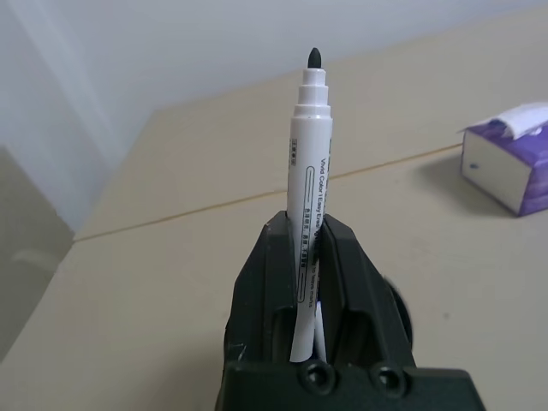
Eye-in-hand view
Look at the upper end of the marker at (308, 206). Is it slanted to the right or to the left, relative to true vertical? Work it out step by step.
Ends: upper (312, 48); lower (303, 362)
Axis, lower to upper (right, down, forward): (0.00, -0.96, -0.26)
Up: (-0.22, -0.79, -0.58)
Result: right
